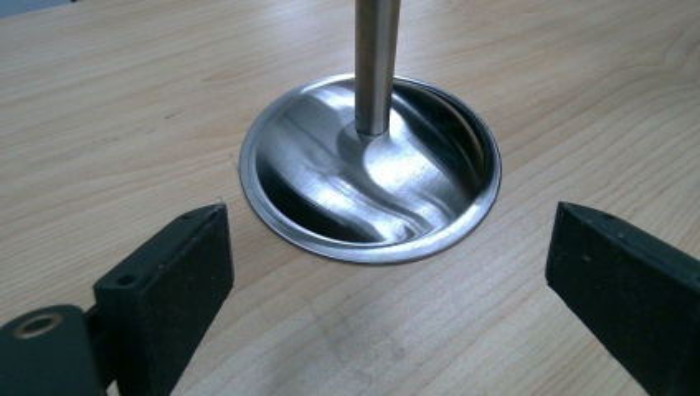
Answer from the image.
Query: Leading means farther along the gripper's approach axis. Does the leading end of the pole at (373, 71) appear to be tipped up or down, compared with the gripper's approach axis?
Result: Down
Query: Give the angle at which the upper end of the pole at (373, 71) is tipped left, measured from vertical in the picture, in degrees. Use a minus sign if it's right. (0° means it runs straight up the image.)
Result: -4
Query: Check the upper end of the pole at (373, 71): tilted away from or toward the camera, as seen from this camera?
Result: Toward
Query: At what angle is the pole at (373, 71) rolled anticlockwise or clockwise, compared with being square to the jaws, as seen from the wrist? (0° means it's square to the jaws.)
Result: 1° clockwise
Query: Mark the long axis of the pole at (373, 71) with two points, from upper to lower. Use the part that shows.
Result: (379, 0) and (369, 135)
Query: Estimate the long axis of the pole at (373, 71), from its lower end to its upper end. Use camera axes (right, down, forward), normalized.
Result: [0.01, -0.60, -0.80]
